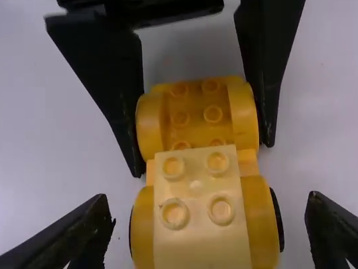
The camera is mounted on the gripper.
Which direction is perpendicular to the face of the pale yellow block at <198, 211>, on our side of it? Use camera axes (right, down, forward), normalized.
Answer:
[-0.18, -0.35, -0.92]
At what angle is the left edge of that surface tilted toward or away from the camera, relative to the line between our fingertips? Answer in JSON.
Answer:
{"direction": "away", "degrees": 4}
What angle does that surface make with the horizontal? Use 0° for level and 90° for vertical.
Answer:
1 deg
